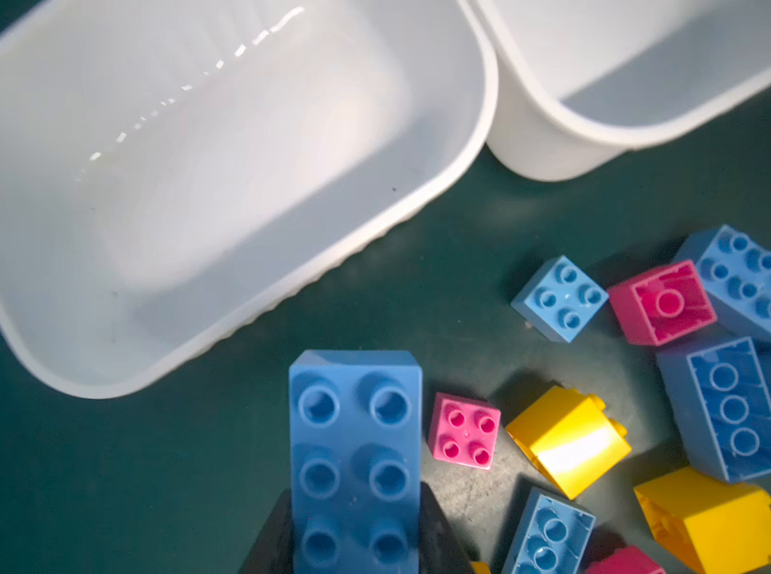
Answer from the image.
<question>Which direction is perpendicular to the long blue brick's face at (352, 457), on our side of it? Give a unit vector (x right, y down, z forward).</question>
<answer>x=0.08, y=-0.09, z=-0.99</answer>
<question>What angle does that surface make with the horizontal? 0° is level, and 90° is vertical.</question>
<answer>3°</answer>
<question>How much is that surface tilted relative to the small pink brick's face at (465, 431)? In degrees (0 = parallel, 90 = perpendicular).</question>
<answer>3°</answer>
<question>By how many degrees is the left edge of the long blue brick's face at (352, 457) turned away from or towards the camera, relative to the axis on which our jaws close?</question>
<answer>2° away from the camera</answer>
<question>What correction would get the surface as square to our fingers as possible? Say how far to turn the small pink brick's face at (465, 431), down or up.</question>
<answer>turn it 29° down</answer>
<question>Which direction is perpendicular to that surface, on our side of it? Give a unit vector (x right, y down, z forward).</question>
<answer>x=0.03, y=-0.12, z=-0.99</answer>
